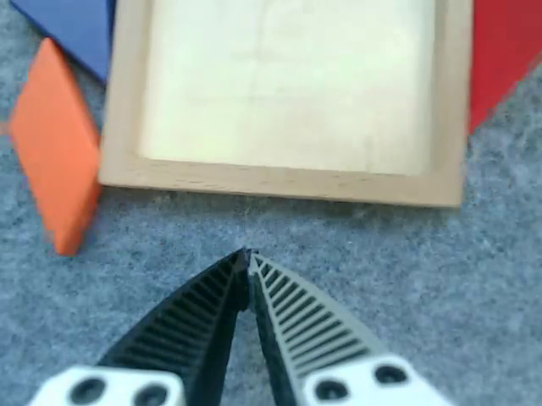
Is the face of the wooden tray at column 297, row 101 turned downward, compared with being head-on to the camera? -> no
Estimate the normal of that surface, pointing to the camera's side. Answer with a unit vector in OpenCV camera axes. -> x=-0.02, y=-0.09, z=-1.00
